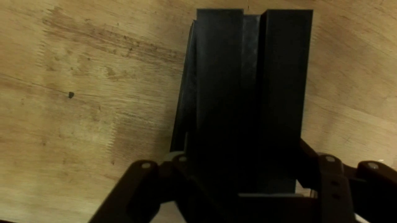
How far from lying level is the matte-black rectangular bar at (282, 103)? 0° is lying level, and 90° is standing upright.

1 degree.

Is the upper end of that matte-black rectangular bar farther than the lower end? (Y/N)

N

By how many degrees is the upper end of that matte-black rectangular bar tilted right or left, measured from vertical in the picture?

Right by 4 degrees.

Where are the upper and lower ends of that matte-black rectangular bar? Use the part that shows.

(290, 8) and (275, 194)

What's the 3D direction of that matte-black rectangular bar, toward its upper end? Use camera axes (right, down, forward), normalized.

(0.00, -0.98, -0.21)

